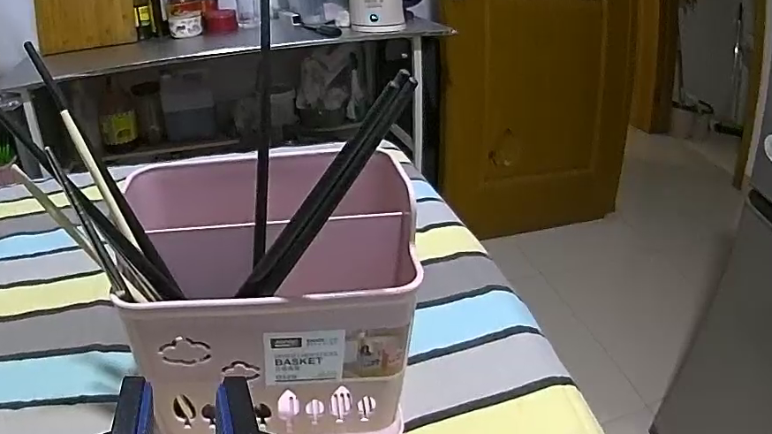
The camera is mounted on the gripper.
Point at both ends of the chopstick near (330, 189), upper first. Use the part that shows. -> (411, 74) and (246, 304)
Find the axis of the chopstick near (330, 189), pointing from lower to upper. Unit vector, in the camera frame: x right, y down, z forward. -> (0.59, -0.72, -0.37)
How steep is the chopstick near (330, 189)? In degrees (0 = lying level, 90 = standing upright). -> 55 degrees
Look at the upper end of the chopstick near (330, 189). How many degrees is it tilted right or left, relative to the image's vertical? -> 36 degrees right
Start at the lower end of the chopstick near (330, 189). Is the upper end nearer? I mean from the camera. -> yes
